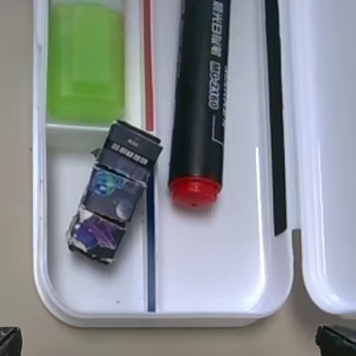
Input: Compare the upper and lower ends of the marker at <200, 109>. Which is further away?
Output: upper
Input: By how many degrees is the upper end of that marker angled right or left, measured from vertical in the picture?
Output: 5 degrees right
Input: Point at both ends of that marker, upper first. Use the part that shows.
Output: <209, 0> and <192, 205>
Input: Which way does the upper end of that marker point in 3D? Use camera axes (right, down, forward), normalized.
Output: (0.07, -0.93, 0.35)
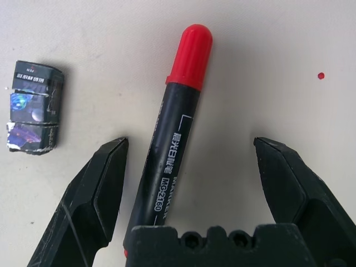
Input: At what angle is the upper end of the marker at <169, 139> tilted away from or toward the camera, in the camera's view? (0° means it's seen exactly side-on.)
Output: 4 degrees toward
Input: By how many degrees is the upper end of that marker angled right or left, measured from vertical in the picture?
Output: 16 degrees right
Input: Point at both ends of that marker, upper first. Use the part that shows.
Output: <201, 25> and <136, 258>
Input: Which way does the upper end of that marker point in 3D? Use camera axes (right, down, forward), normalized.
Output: (0.27, -0.96, -0.01)
